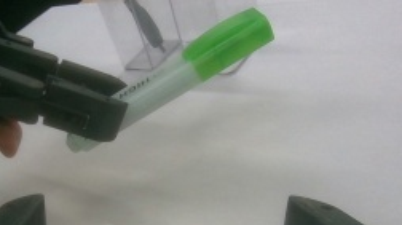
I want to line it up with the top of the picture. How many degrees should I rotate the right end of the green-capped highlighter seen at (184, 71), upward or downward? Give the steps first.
Ends: right (265, 17); left (114, 118)
Result: turn it downward by 34 degrees
